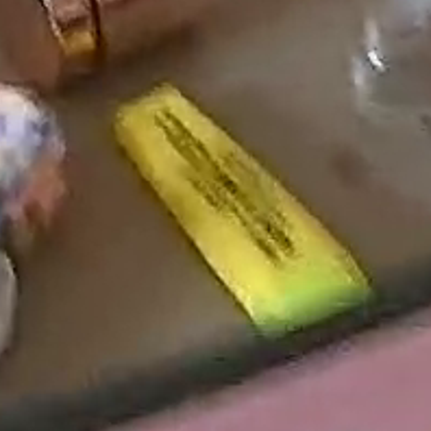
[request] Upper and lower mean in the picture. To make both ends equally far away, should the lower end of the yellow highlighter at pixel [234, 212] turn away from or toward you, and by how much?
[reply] Turn it away from me by 40°.
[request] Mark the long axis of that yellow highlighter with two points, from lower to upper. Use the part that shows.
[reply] [340, 326] and [126, 99]
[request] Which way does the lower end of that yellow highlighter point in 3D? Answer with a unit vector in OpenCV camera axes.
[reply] [0.53, 0.56, -0.64]
